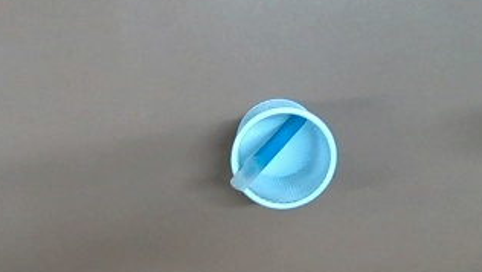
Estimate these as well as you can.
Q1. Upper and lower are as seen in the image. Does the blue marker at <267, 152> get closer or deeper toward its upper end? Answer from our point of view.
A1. Deeper.

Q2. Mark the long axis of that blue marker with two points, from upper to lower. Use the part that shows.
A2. <301, 116> and <234, 187>

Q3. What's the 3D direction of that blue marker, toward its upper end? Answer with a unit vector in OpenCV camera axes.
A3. (0.48, -0.47, 0.74)

